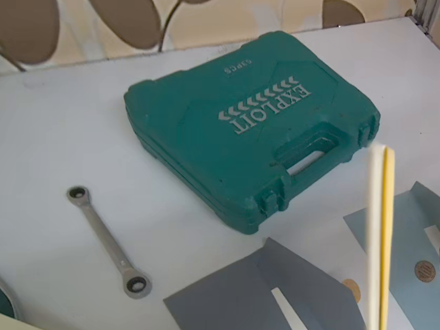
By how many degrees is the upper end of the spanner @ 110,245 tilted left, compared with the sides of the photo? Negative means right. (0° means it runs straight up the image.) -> 34
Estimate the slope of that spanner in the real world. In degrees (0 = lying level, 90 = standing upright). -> 0 deg
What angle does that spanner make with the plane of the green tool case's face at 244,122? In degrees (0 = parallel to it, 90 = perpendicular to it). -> 1 deg
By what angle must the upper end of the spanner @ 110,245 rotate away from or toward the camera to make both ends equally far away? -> turn it toward the camera by 39 deg
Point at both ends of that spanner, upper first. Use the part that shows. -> 72,187 and 144,296
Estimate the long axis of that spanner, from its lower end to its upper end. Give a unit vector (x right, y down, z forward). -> [-0.48, -0.59, 0.64]
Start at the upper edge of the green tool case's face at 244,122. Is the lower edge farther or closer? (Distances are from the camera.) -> closer
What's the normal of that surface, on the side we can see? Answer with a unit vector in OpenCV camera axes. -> [-0.07, -0.69, -0.72]
